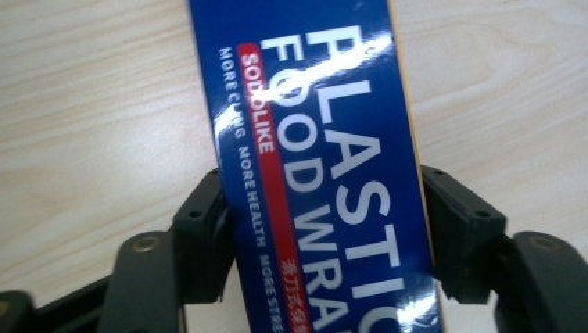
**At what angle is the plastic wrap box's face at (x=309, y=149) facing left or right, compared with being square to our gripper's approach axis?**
3 degrees right

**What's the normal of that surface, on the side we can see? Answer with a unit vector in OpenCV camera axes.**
x=0.04, y=0.06, z=-1.00

